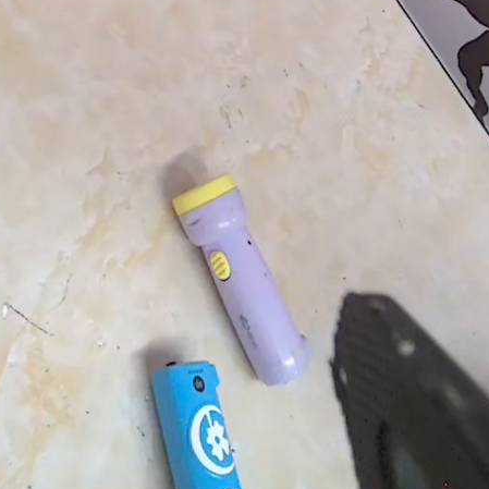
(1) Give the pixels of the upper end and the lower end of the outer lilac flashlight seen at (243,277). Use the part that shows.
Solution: (198,185) and (292,379)
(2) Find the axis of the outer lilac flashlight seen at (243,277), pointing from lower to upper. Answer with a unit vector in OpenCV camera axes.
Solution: [-0.45, -0.89, -0.11]
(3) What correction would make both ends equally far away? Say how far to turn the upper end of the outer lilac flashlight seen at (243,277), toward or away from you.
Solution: turn it away from me by 8 degrees
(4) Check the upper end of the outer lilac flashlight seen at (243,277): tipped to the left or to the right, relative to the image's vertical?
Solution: to the left
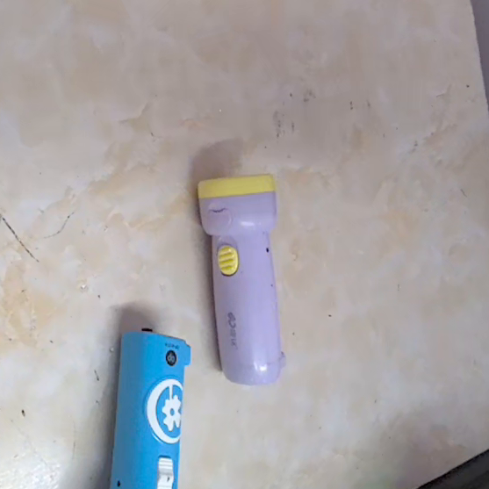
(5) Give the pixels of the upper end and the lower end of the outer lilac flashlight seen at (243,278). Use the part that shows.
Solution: (234,176) and (253,384)
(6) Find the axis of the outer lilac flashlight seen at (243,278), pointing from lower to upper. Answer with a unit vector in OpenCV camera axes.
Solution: [-0.09, -0.99, -0.10]
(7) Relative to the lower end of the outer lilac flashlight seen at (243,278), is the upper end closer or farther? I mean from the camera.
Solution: closer
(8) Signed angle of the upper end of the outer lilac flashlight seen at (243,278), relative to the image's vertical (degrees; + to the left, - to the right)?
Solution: 5
